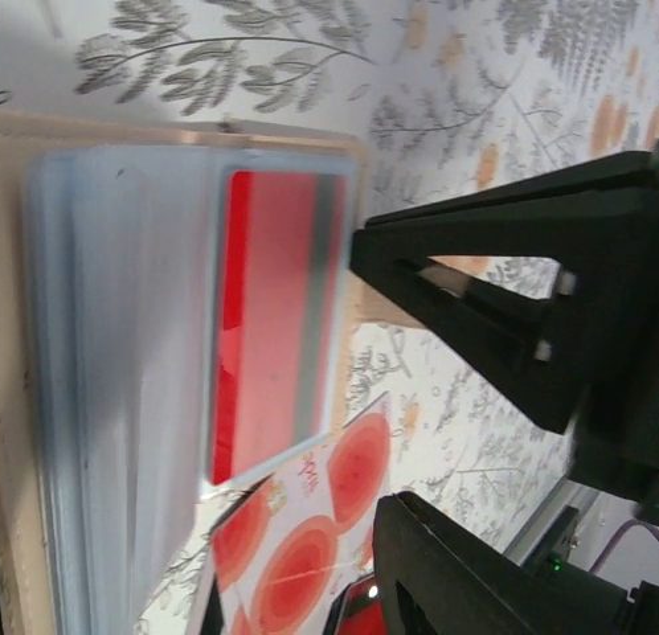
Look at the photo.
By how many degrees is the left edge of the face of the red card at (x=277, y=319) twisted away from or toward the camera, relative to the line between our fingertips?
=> 46° toward
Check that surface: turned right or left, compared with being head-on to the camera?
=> right
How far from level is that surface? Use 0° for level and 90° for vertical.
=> 3°
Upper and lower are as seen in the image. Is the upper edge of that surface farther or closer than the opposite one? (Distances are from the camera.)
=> closer
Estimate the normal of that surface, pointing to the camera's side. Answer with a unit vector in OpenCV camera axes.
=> (0.85, 0.22, -0.49)
